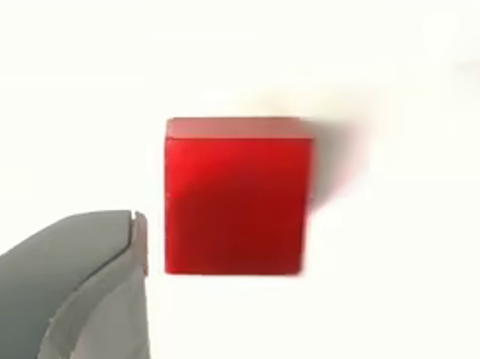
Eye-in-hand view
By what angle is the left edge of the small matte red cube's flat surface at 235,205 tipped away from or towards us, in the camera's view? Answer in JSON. {"direction": "towards", "degrees": 4}
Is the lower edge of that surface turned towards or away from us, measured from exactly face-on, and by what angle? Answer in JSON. {"direction": "away", "degrees": 14}
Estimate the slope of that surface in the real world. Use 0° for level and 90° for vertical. 1°
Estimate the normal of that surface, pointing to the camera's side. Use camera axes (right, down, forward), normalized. x=0.07, y=0.21, z=-0.97
